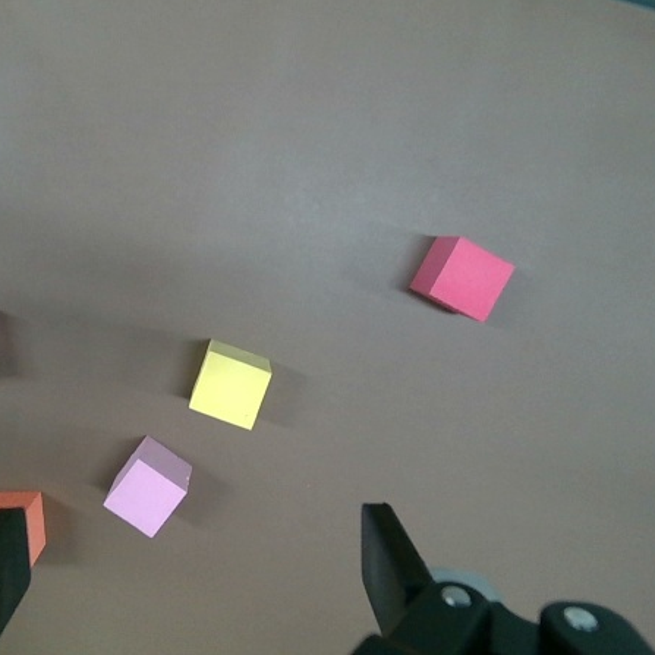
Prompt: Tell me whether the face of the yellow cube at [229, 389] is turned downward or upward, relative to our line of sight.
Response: Down

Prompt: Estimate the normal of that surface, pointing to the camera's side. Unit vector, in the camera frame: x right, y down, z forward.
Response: (0.13, 0.16, -0.98)

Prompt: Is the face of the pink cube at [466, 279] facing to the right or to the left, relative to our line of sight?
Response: Right

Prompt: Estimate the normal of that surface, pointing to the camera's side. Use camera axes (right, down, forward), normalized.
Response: (0.13, 0.18, -0.97)

